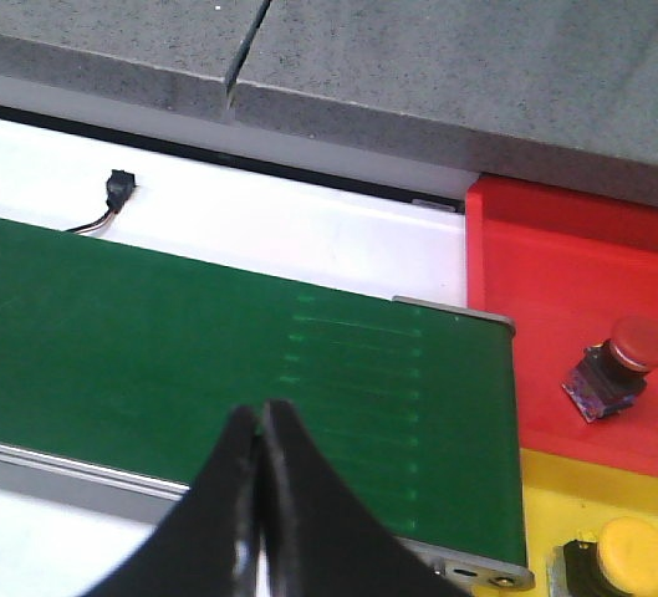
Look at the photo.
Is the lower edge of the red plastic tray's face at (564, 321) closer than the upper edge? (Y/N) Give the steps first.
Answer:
Normal (right, down, forward): x=0.17, y=-0.61, z=-0.78
Result: Y
